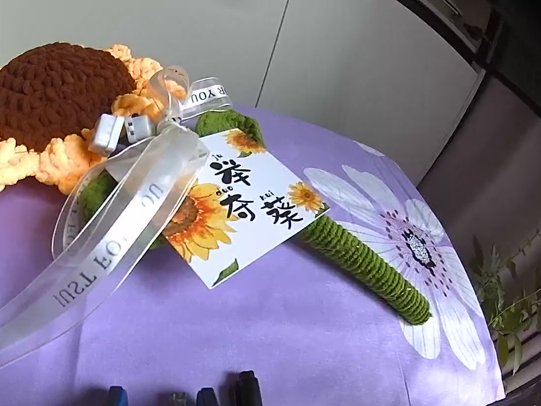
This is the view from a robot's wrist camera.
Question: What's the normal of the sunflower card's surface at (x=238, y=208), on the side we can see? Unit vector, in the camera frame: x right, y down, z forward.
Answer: x=0.41, y=-0.66, z=-0.63

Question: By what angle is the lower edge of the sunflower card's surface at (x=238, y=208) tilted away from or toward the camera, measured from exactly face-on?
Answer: 43° toward the camera.

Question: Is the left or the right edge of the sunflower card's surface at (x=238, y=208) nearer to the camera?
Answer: The left edge.

